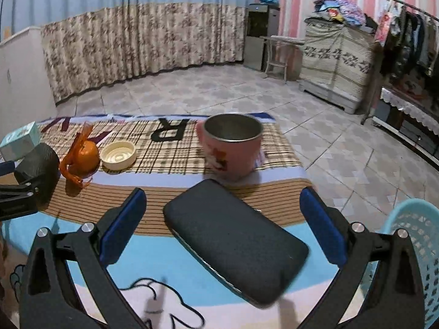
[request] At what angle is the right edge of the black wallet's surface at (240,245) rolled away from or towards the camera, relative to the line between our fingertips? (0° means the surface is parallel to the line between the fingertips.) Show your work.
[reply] Normal (right, down, forward): x=0.01, y=-0.71, z=-0.70
Line between the fingertips: x=1.00, y=0.00, z=-0.01
Result: away by 1°
